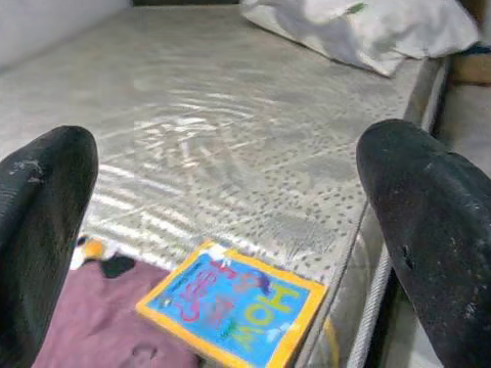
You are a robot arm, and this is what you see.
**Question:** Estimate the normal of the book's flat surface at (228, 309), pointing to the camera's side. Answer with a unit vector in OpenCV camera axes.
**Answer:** [0.01, -0.89, -0.46]

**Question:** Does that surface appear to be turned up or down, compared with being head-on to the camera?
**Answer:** Up.

